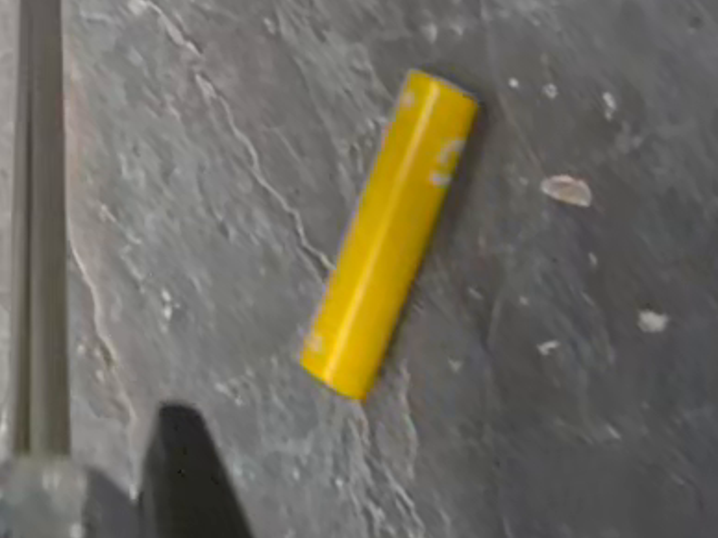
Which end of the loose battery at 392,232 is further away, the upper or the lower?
lower
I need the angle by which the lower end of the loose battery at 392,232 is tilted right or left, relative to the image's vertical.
left by 21 deg
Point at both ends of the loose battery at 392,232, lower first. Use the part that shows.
330,390 and 450,81
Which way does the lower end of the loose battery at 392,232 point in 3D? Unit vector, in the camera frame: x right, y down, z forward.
x=-0.41, y=0.89, z=0.17
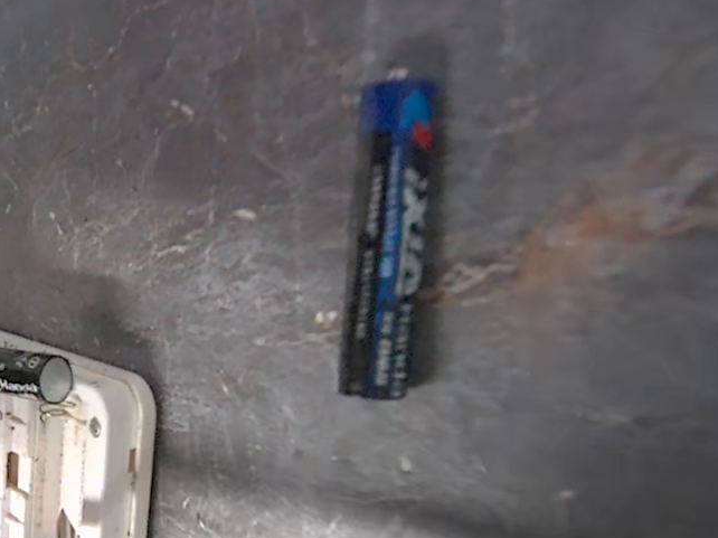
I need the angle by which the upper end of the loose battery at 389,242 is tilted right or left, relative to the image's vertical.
right by 7 deg
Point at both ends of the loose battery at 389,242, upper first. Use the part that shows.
409,70 and 371,399
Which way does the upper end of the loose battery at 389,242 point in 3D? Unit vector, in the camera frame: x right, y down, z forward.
x=0.08, y=-1.00, z=-0.01
